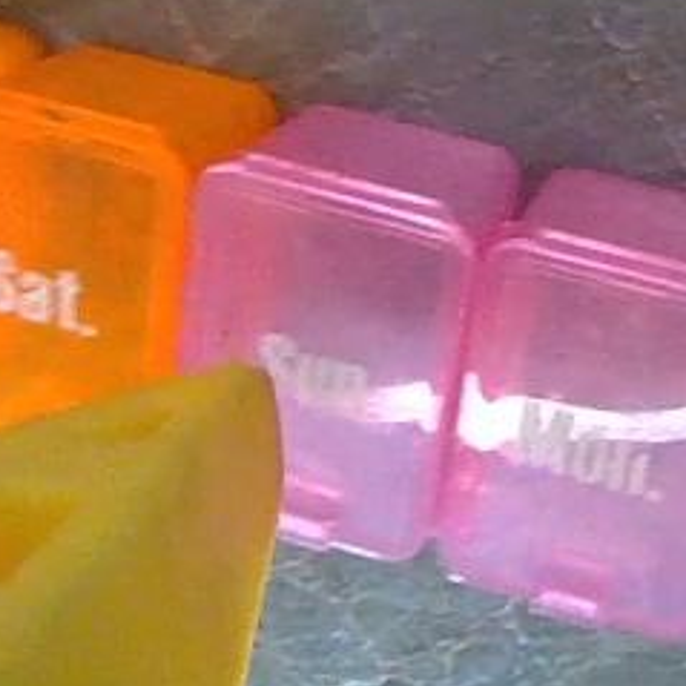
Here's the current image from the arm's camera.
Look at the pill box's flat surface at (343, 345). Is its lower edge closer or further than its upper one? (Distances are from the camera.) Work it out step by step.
Normal (right, down, forward): x=-0.37, y=0.49, z=-0.79
Result: further
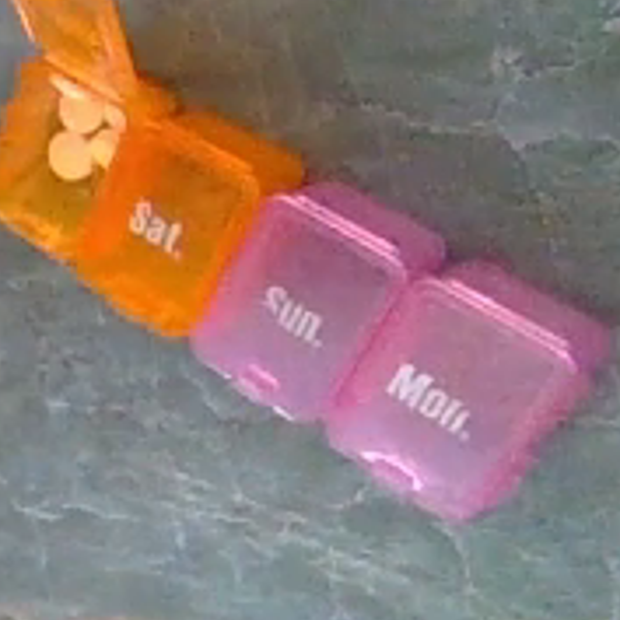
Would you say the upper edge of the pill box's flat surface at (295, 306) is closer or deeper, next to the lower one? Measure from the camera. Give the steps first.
Normal (right, down, forward): x=-0.41, y=0.24, z=-0.88
Result: closer
